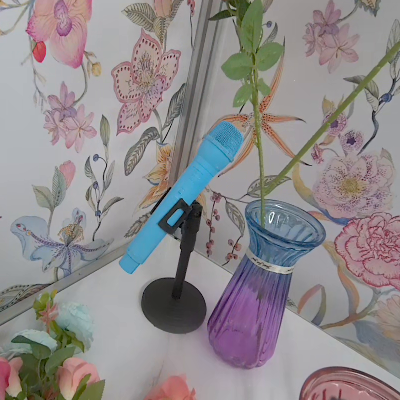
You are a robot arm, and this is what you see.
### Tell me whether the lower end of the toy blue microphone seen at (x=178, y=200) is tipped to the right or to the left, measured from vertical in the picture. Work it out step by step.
Ends: lower (x=124, y=269); upper (x=234, y=126)
Result: Left.

